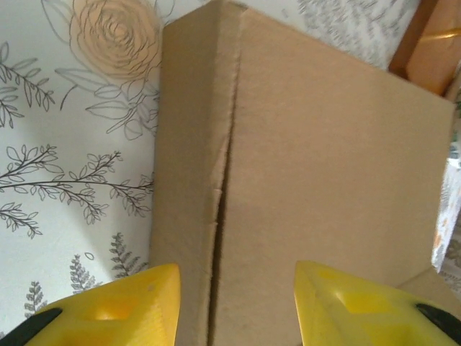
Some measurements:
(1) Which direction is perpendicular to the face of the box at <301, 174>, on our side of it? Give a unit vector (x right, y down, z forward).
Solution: (0.61, 0.17, -0.77)
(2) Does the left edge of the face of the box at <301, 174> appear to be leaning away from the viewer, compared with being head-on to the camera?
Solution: no
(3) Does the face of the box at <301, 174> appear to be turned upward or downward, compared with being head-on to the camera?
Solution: downward
